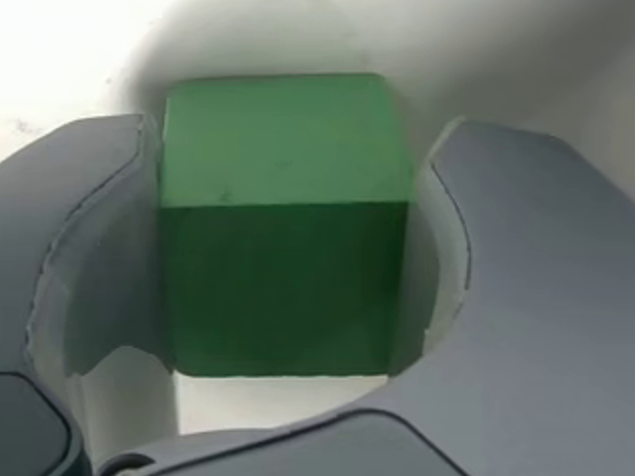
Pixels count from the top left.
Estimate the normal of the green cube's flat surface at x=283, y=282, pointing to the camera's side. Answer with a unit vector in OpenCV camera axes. [0.06, 0.52, -0.85]
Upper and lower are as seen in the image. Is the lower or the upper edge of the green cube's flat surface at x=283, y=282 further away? lower
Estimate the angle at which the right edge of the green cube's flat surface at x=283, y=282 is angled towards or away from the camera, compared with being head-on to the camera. 2° away
